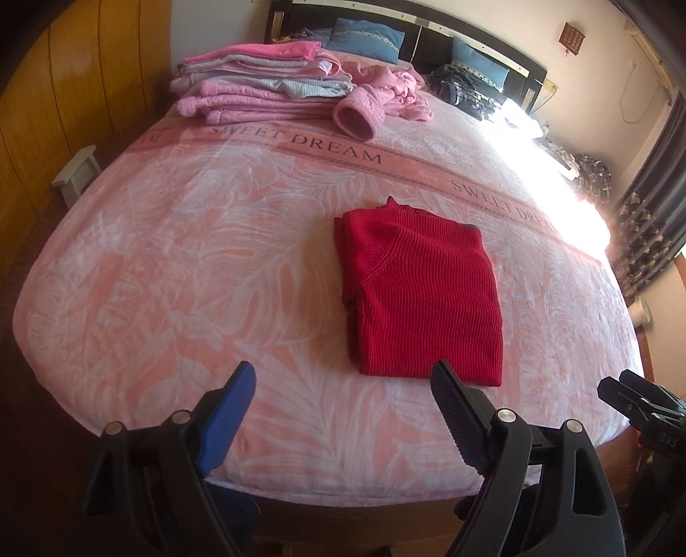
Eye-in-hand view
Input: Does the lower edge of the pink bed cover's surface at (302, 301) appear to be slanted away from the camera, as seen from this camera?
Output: no
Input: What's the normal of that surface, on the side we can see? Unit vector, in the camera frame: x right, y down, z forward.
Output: (0.19, -0.54, -0.82)
